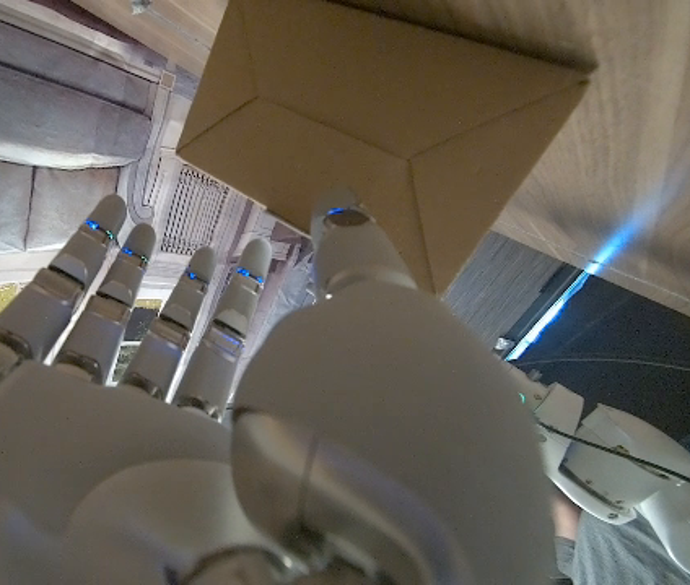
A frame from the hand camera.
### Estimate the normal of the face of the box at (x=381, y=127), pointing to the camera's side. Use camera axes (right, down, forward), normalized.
(-0.12, 0.12, -0.99)

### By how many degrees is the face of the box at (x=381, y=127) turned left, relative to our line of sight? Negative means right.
4

